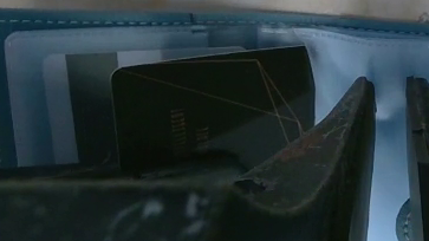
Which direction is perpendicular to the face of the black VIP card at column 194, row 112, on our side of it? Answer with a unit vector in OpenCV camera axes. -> (0.17, 0.29, -0.94)
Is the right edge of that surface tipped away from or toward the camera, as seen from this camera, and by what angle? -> 8 deg away
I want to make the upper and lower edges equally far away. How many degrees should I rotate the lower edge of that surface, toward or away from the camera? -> Turn it 16 deg toward the camera
